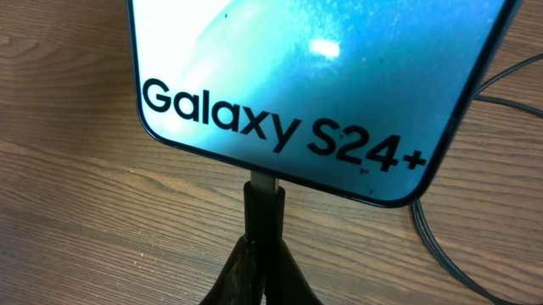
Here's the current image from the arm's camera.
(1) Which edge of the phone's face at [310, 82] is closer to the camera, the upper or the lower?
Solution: upper
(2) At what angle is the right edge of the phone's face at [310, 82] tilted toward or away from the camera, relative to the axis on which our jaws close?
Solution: toward by 13 deg
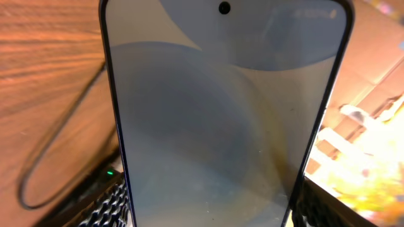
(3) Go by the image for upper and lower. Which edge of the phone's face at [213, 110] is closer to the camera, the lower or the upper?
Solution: upper
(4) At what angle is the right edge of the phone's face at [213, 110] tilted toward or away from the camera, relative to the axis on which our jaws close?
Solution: toward by 2 deg
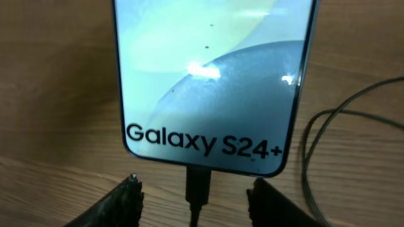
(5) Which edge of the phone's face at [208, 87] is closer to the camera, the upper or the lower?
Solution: upper
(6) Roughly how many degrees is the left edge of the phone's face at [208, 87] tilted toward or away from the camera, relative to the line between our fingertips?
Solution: away by 9 deg
